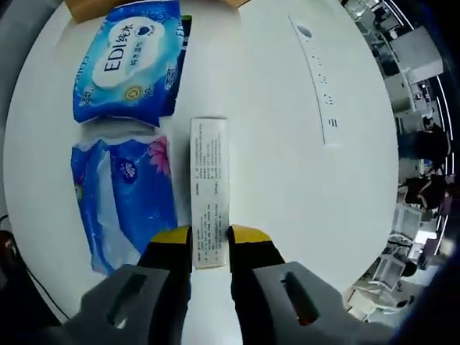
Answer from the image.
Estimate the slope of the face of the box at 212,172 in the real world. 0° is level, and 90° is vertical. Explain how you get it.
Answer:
Normal (right, down, forward): (0.25, -0.02, -0.97)
Up: (0.31, 0.03, -0.95)
Result: 5°
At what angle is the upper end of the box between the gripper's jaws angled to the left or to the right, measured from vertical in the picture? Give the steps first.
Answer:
Ends: upper 209,118; lower 211,268
Result: To the left by 1°
